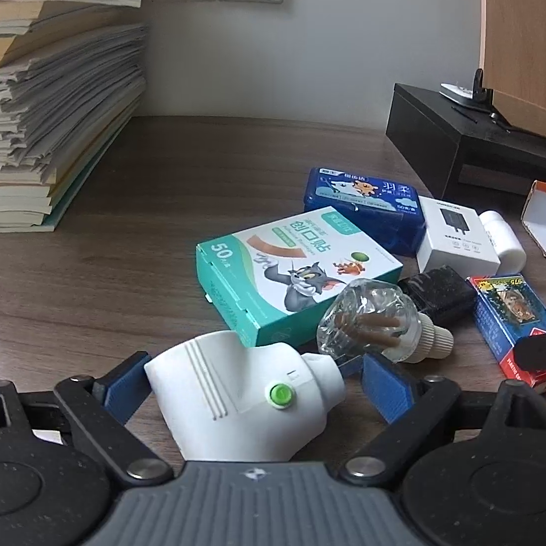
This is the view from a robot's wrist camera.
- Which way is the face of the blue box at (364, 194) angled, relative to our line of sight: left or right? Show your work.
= Normal (right, down, forward): [0.08, -0.74, -0.66]
Result: right
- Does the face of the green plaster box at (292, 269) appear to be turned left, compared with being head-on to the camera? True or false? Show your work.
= Normal (right, down, forward): [0.09, -0.74, -0.67]
Result: false
